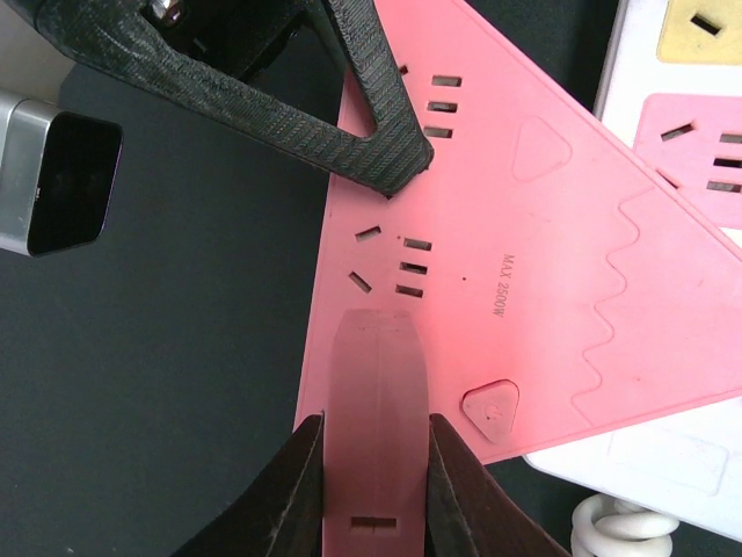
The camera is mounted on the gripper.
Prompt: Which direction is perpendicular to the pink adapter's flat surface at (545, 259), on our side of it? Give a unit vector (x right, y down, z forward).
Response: x=-0.26, y=0.12, z=-0.96

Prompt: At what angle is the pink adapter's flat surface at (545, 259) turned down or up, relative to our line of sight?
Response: Down by 5 deg

